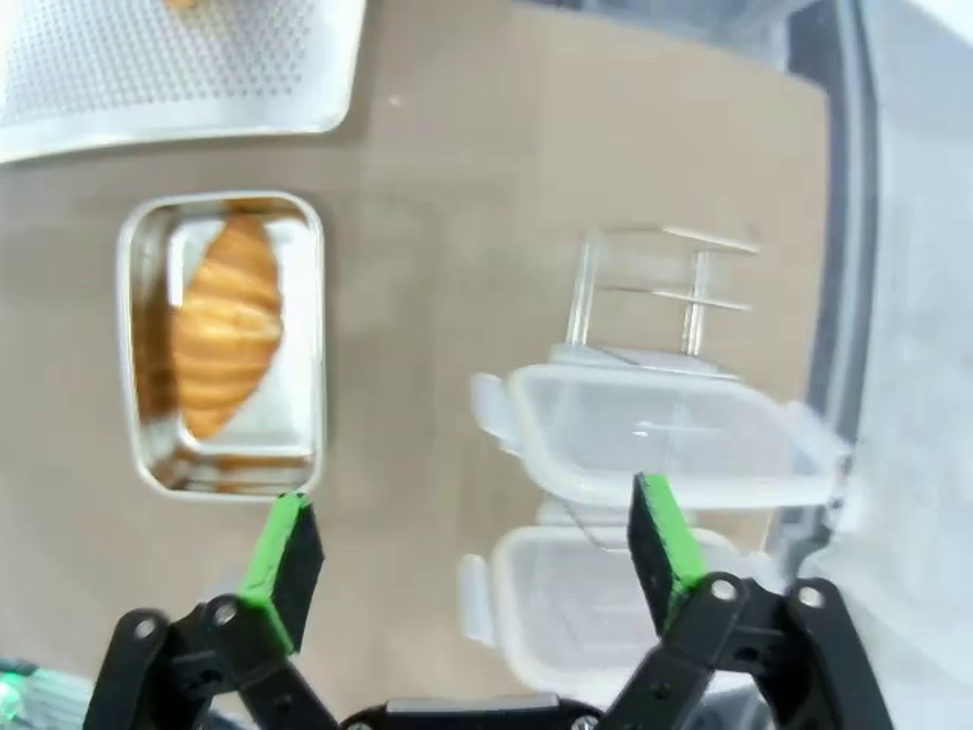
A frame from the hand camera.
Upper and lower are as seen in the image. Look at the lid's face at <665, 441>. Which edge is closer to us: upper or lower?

The lower edge

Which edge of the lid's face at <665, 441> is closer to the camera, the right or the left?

The left edge

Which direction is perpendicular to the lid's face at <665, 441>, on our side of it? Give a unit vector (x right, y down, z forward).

x=0.14, y=-0.92, z=-0.37

